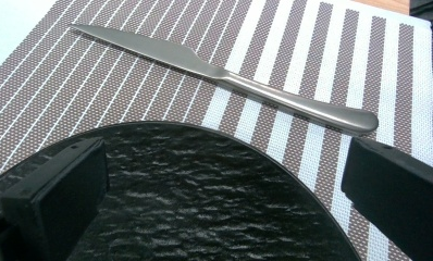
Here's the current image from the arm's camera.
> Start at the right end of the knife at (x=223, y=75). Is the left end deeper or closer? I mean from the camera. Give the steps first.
Ends: left (x=72, y=18); right (x=373, y=133)
Axis, right to left (right, down, forward): [-0.92, -0.38, 0.08]
Result: deeper
